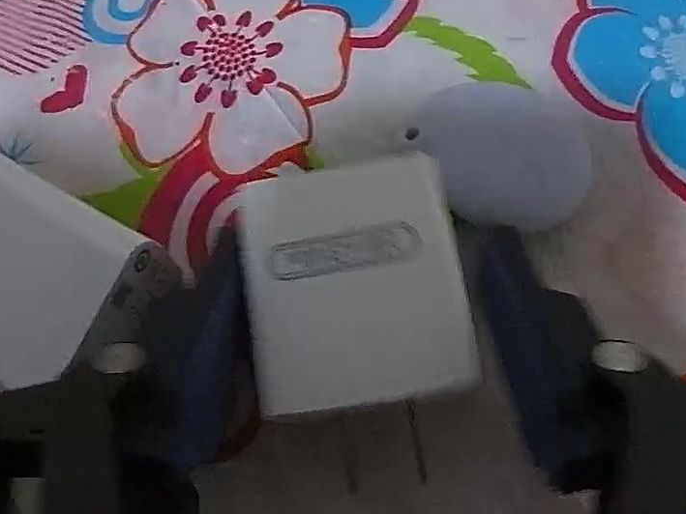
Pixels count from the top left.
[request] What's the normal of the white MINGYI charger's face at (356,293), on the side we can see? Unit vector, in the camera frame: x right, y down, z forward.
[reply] x=-0.08, y=-0.32, z=-0.94
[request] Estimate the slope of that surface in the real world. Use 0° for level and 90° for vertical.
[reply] 1 deg
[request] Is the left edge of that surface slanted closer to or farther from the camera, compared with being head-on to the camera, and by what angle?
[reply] 3 deg farther
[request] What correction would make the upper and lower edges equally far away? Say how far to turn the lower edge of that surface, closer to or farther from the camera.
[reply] turn it 15 deg farther from the camera
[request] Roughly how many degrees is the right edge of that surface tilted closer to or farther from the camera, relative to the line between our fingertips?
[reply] 3 deg closer
